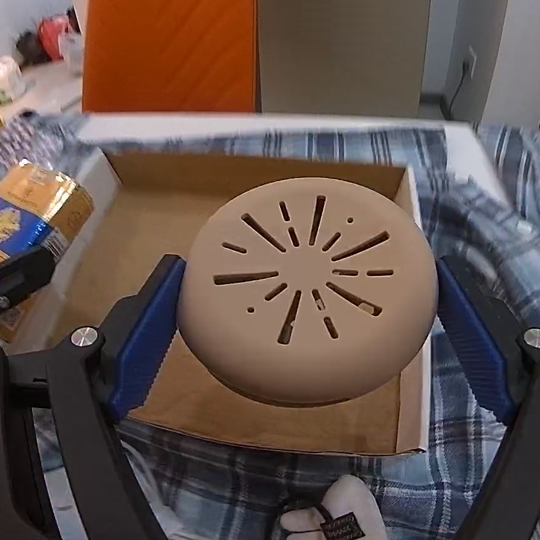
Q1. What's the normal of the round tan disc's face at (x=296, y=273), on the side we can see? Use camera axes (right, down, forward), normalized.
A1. x=-0.11, y=-0.55, z=-0.83

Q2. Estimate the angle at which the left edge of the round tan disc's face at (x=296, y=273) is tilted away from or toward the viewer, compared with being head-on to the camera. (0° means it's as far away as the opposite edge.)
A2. 4 degrees away from the viewer

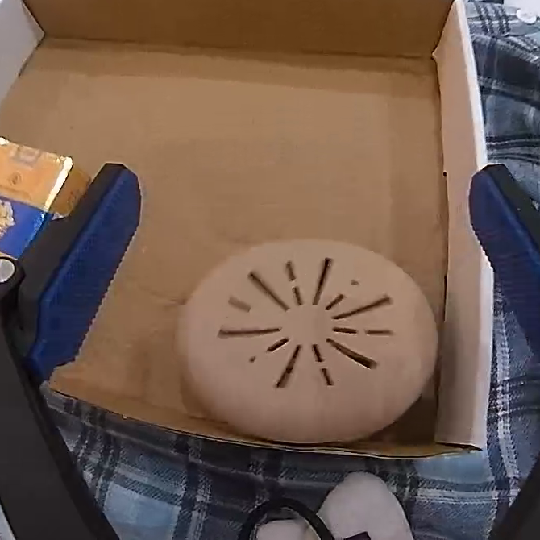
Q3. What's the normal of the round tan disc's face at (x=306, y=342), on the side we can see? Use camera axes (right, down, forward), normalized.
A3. x=-0.12, y=-0.52, z=-0.84

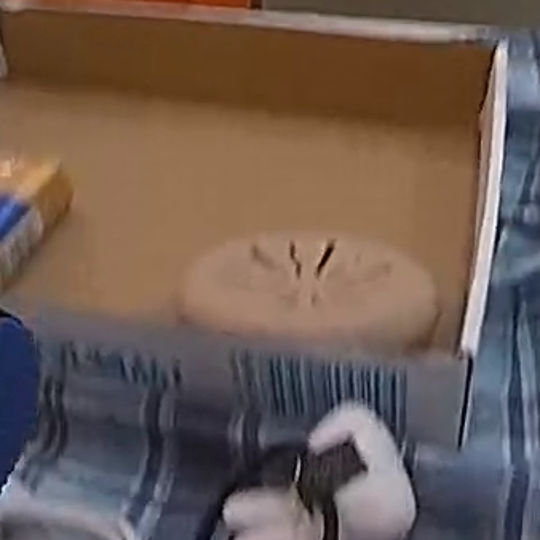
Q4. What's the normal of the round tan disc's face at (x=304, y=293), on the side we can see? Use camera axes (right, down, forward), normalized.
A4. x=-0.01, y=-0.90, z=-0.43

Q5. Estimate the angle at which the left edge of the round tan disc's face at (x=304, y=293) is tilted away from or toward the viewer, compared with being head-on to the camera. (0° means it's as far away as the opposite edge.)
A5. 0 degrees

